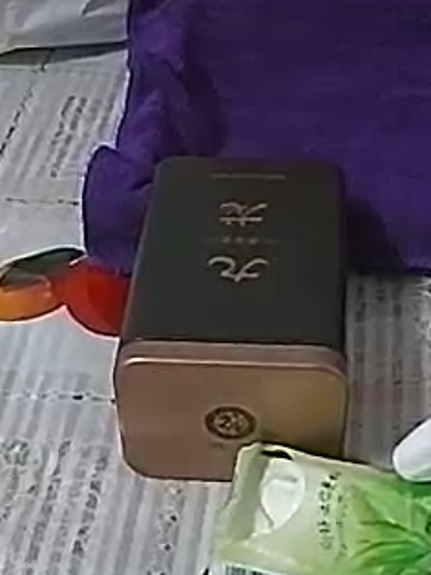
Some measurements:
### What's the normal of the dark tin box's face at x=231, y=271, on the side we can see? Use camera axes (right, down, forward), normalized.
x=-0.04, y=-0.74, z=-0.67

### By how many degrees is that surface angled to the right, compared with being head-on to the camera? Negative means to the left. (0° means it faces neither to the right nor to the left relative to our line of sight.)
-2

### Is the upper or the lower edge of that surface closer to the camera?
the lower edge

